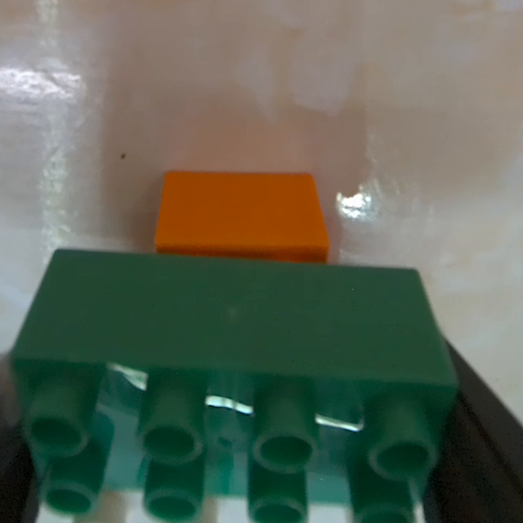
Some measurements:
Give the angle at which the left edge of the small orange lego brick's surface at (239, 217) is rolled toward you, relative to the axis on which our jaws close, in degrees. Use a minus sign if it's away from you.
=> 2
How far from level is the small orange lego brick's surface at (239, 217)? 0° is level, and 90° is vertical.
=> 87 degrees
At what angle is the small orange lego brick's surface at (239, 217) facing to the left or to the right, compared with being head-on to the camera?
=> Right by 5 degrees
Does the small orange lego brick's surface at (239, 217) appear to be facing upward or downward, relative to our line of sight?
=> Up
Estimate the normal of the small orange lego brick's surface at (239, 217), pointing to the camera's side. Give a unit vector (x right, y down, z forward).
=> x=0.08, y=-0.75, z=-0.66
